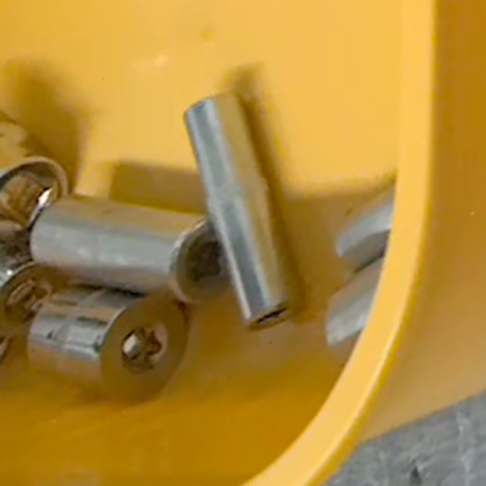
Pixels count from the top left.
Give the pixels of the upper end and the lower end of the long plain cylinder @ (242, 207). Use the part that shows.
(213, 94) and (271, 323)

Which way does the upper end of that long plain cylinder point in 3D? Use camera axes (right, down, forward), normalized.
[-0.27, -0.91, 0.32]

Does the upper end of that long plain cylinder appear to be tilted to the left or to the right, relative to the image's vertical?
left

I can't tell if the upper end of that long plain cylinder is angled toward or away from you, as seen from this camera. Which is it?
away

